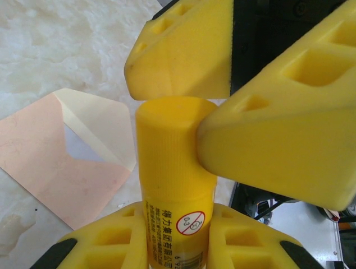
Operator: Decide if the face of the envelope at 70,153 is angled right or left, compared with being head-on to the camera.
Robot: Right
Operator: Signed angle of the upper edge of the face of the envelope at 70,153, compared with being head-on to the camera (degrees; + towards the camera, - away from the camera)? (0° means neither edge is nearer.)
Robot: -19
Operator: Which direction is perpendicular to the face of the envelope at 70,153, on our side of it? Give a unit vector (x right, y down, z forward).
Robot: (0.65, -0.37, -0.66)
